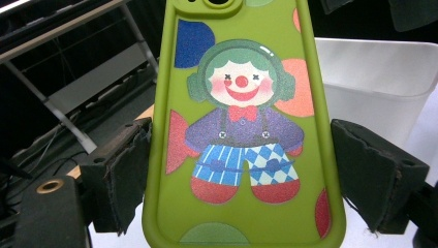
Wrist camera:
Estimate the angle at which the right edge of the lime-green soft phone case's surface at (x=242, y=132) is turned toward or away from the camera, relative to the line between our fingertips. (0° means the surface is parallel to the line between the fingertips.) away by 1 degree
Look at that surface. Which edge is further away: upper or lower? upper
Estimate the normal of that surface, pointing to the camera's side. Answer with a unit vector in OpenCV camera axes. (0.02, -0.33, -0.94)
